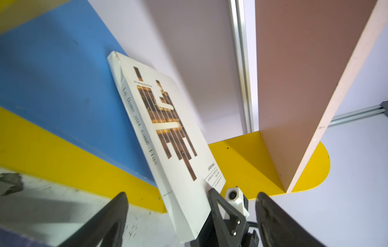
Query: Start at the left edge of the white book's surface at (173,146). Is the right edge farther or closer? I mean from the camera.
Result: farther
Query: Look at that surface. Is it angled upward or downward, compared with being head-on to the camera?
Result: upward
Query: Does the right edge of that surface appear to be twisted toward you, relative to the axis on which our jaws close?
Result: no
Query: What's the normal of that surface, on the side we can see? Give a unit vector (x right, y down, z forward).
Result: [0.78, -0.48, -0.40]
